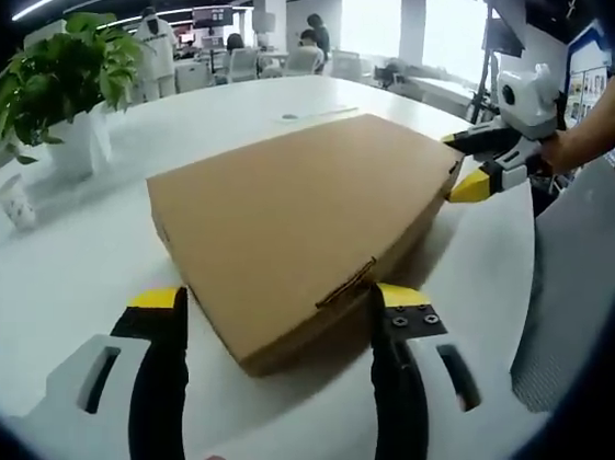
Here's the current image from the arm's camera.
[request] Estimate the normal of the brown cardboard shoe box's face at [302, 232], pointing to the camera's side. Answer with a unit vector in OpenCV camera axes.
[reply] x=0.09, y=-0.69, z=-0.72
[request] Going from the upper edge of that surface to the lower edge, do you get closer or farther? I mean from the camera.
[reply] Closer
